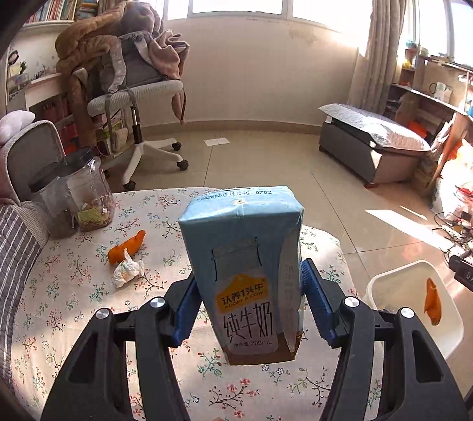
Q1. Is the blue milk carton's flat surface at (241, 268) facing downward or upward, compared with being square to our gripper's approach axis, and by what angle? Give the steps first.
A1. Normal (right, down, forward): x=-0.01, y=0.23, z=-0.97
Fingers: x=0.08, y=-0.25, z=0.97
Result: 1 degree up.

